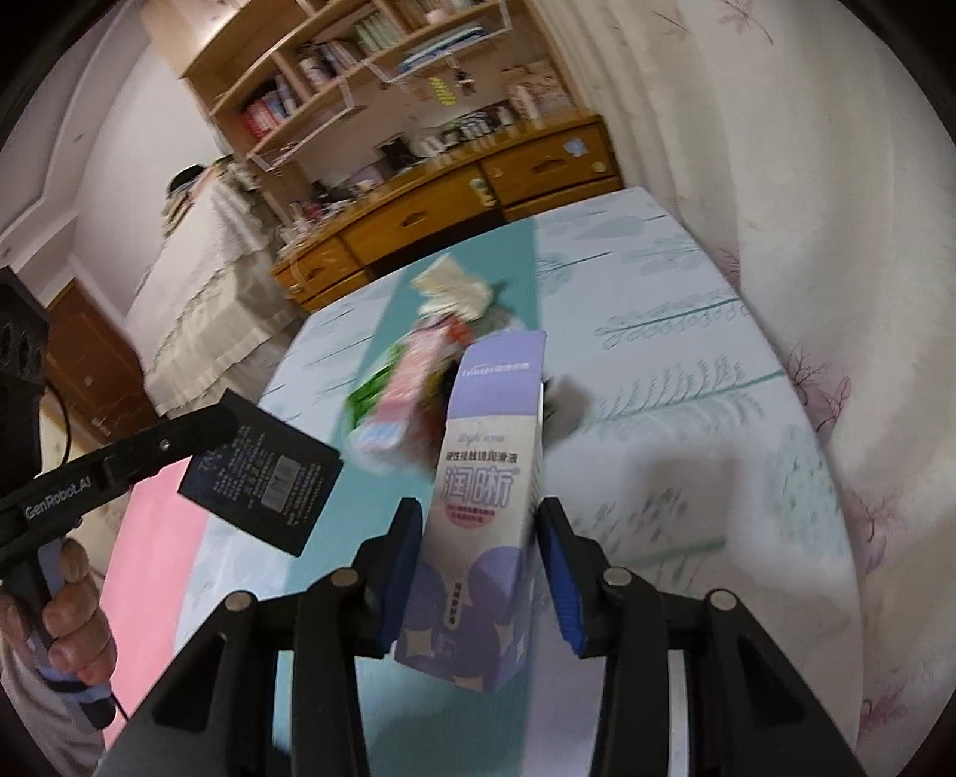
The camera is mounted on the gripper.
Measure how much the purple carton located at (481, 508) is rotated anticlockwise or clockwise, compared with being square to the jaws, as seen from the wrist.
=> clockwise by 10°
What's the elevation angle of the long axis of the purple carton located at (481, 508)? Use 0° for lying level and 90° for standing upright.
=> 11°
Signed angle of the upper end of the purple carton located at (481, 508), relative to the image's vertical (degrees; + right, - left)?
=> 8
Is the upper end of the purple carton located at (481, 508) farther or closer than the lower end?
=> farther
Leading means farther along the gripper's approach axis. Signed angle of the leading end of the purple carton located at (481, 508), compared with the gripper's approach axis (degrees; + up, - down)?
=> 50
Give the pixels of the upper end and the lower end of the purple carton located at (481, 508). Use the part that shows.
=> (504, 326) and (456, 687)
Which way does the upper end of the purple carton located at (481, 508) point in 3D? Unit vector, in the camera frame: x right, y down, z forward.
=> [0.13, -0.87, 0.47]
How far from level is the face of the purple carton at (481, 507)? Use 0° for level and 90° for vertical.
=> 11°
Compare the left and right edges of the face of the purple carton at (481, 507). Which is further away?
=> the left edge
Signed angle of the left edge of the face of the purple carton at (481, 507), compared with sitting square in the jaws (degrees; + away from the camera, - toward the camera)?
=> 25
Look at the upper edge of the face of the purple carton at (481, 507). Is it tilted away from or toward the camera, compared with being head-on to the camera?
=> away from the camera
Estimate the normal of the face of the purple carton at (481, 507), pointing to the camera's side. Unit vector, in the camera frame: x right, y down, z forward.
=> [-0.42, -0.49, -0.76]
